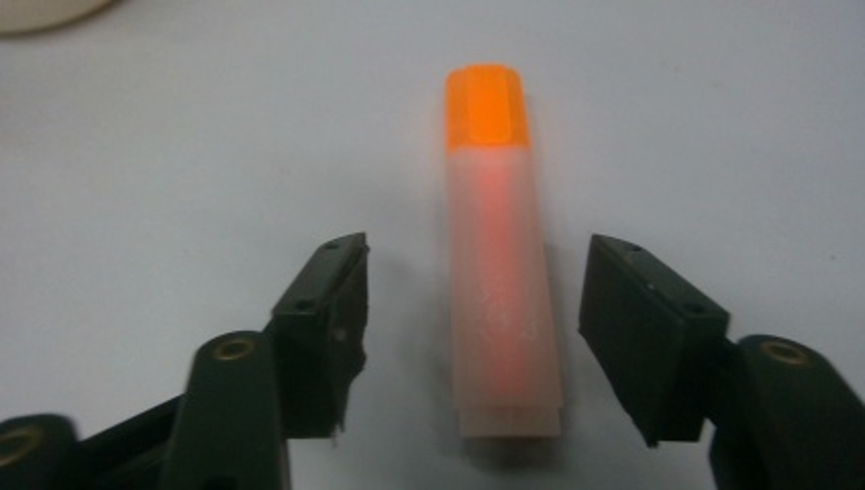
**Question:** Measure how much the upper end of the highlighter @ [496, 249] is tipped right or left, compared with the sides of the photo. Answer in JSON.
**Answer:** {"direction": "left", "degrees": 5}

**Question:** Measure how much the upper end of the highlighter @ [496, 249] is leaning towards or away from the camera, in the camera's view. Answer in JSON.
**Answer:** {"direction": "away", "degrees": 27}

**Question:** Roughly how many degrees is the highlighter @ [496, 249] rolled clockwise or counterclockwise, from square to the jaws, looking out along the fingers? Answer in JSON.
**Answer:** {"direction": "counterclockwise", "degrees": 1}

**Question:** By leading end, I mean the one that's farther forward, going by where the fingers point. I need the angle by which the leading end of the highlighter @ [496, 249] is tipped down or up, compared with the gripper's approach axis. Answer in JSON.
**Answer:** {"direction": "up", "degrees": 48}

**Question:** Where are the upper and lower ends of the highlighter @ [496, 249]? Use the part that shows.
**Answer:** [481, 64] and [510, 436]

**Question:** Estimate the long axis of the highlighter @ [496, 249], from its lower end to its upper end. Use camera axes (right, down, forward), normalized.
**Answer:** [-0.01, -0.92, 0.40]

